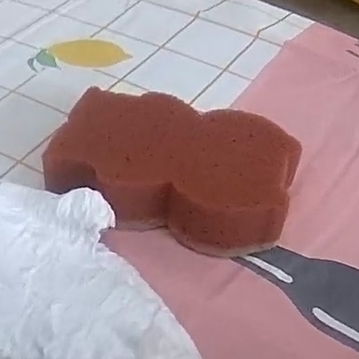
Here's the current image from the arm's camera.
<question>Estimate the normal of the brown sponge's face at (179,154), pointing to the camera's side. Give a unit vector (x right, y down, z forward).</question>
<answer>x=0.06, y=-0.72, z=-0.69</answer>
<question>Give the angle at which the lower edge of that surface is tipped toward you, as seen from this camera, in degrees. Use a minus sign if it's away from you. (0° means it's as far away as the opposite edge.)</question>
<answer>48</answer>
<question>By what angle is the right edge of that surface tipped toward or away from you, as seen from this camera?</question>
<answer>away by 5°</answer>
